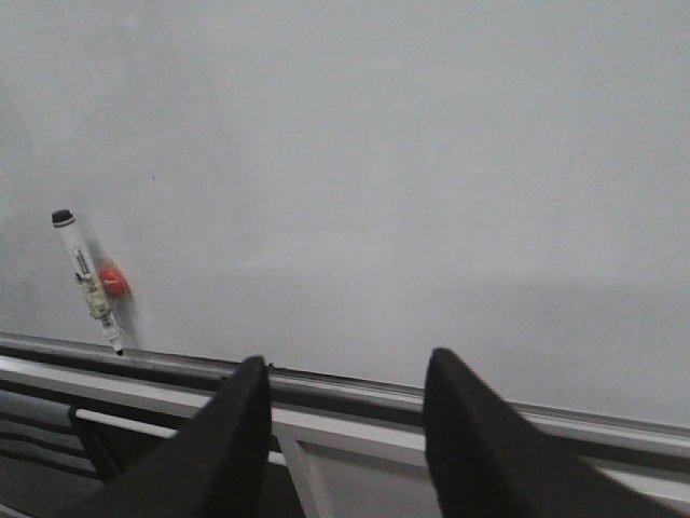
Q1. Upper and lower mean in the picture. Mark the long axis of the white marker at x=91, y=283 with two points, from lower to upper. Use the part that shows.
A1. x=122, y=354 and x=58, y=210

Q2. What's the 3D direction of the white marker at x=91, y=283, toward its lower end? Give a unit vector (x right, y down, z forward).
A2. x=0.14, y=0.86, z=0.49

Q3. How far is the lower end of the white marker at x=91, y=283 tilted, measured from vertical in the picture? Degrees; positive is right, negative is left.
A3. 24

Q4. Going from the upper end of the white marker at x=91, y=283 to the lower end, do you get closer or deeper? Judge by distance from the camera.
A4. Deeper

